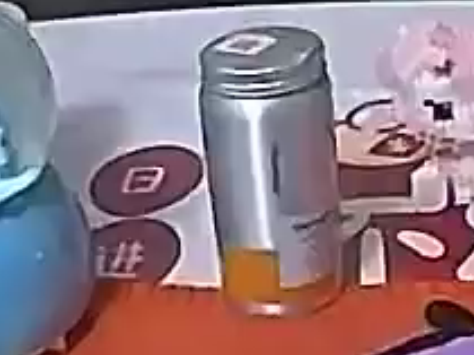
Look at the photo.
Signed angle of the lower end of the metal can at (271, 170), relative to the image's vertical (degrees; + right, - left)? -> 5
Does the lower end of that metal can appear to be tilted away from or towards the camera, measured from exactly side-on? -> away
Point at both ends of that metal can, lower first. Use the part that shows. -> (285, 314) and (258, 26)
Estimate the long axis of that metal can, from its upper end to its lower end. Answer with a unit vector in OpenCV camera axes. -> [0.11, 0.92, 0.38]
